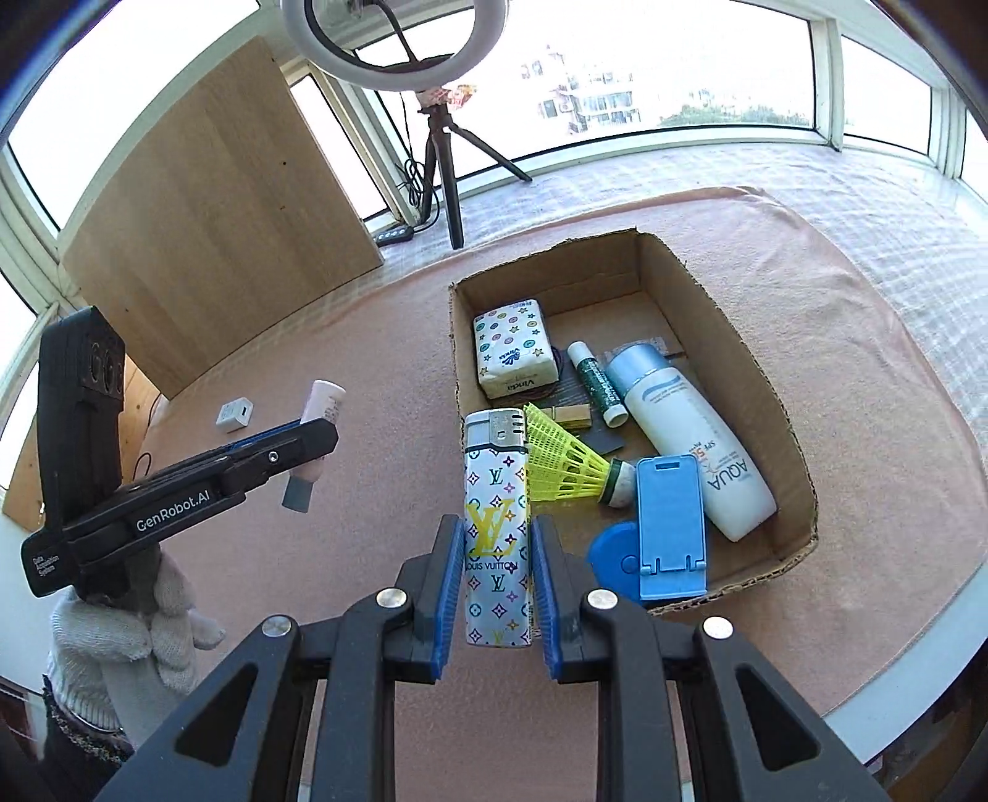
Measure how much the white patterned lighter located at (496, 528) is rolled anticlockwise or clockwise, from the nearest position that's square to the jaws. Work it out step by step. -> Ends: upper (495, 409); lower (497, 647)
Axis, lower to upper (right, down, forward): x=-0.01, y=-0.90, z=0.44
Fingers: x=0.00, y=-0.19, z=0.98
Result: 1° anticlockwise.
